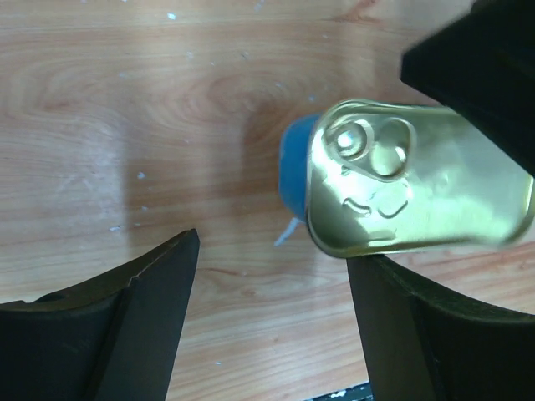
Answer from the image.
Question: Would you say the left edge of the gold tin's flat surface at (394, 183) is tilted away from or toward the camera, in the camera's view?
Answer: toward

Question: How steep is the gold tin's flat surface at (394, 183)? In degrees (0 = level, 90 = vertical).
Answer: 4 degrees

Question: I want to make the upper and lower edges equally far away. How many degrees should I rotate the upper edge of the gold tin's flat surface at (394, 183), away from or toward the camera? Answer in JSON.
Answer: {"turn": "away", "degrees": 7}

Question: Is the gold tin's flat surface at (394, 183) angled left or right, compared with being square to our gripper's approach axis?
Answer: right

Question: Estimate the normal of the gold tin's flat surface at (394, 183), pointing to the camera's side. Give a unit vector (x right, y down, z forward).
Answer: x=0.17, y=0.15, z=-0.97

